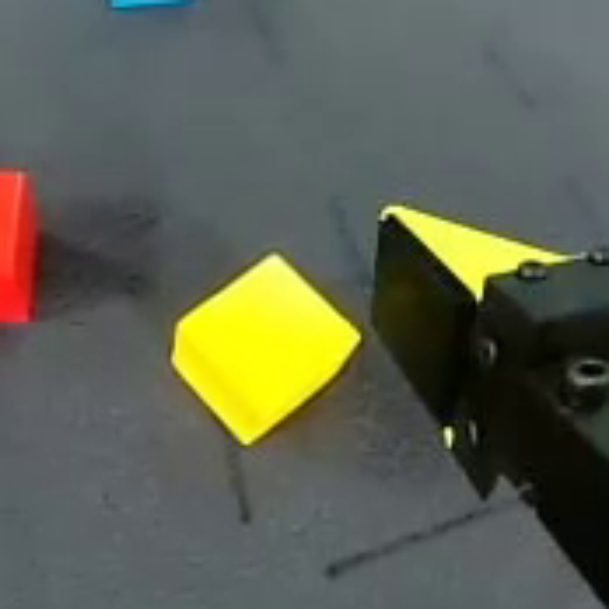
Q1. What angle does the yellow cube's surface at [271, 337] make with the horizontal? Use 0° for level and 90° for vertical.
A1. 1 deg

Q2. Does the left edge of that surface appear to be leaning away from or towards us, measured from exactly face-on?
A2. towards

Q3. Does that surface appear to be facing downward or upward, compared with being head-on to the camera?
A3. up

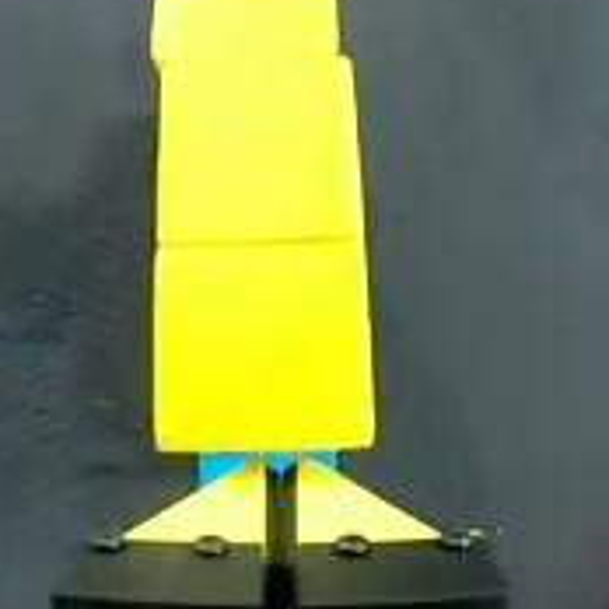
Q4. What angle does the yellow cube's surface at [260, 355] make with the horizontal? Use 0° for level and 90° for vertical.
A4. 1 deg

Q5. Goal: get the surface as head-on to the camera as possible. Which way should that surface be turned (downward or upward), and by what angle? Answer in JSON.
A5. {"turn": "down", "degrees": 6}

